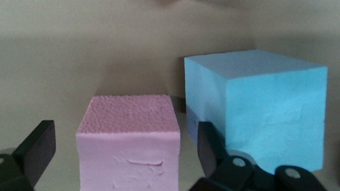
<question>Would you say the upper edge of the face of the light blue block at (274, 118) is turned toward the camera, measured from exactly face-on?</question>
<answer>Yes</answer>
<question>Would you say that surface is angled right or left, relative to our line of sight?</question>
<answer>Right</answer>
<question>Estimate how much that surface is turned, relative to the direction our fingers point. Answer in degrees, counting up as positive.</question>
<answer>-3</answer>
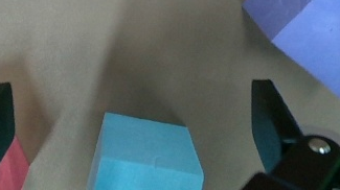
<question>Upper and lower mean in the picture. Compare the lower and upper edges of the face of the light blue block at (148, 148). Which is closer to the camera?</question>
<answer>Lower</answer>
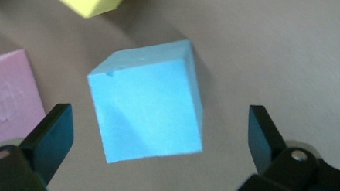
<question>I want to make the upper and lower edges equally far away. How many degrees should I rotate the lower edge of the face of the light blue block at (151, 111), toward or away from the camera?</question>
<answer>Turn it 24° toward the camera</answer>
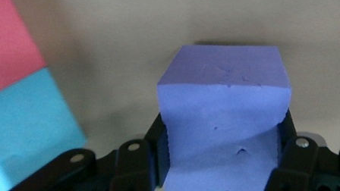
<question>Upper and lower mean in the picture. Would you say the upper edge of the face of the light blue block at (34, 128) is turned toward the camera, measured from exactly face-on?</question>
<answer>No</answer>
